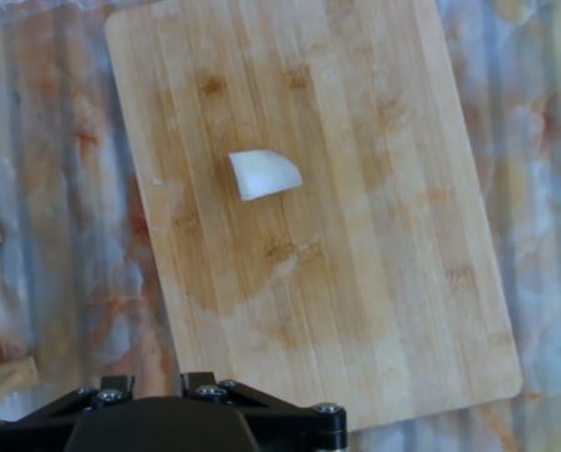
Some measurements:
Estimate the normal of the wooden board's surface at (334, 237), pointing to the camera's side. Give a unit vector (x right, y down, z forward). (0.15, -0.01, -0.99)
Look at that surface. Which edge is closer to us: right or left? the left edge
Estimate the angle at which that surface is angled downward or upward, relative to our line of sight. 0 degrees
